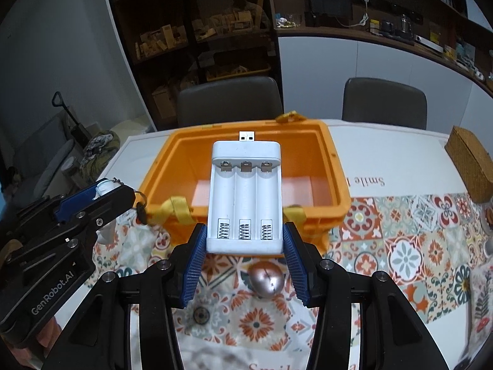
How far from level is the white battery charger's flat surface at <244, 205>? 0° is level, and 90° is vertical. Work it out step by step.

Normal (right, down, forward): x=-0.01, y=-0.34, z=-0.94
Up: x=-0.15, y=-0.63, z=-0.76
Result: 21°

